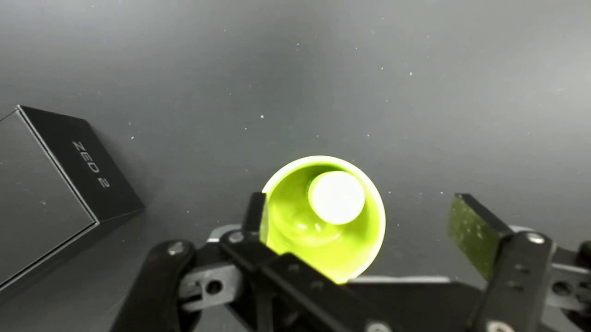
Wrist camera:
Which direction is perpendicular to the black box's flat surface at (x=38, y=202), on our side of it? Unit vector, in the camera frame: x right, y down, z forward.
(0.03, 0.01, -1.00)
